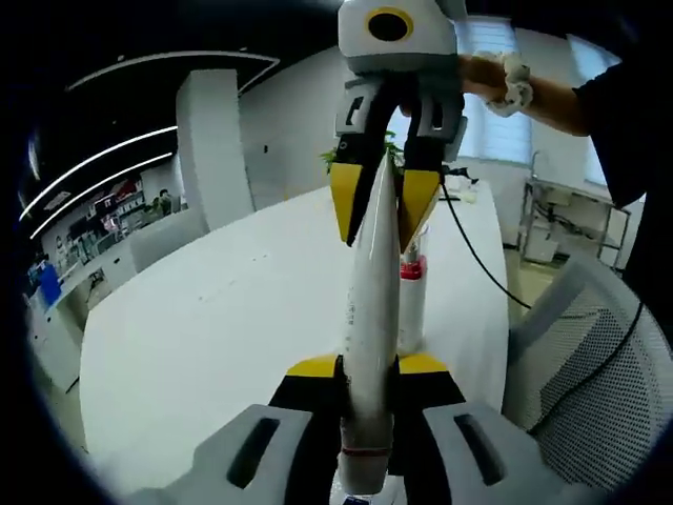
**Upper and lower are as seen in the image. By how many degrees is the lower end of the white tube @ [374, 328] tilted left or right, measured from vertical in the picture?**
4 deg left

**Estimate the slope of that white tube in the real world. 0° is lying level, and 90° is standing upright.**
42 deg

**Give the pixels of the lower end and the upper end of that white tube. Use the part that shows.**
[356, 494] and [382, 157]

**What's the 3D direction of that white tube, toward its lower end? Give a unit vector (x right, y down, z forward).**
(-0.12, 0.93, -0.35)

